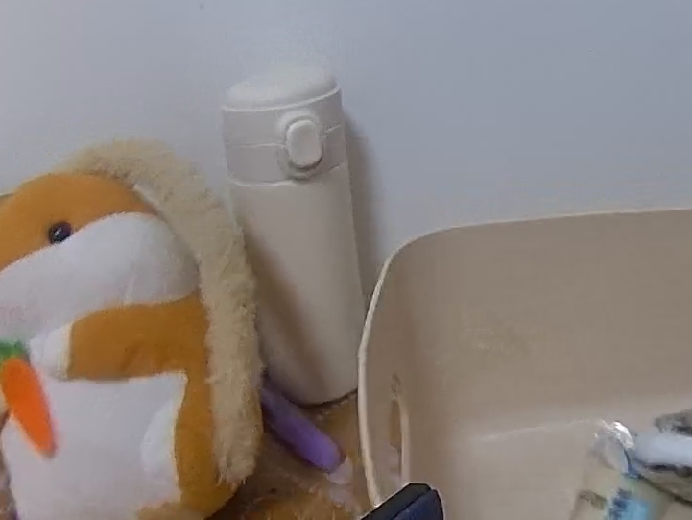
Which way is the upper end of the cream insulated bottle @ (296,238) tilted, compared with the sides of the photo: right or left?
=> Left
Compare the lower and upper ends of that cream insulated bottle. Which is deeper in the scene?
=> Lower
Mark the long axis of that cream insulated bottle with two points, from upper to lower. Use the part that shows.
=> (272,74) and (332,401)
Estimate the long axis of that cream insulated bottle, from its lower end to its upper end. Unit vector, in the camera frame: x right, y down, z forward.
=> x=-0.16, y=-0.89, z=-0.43
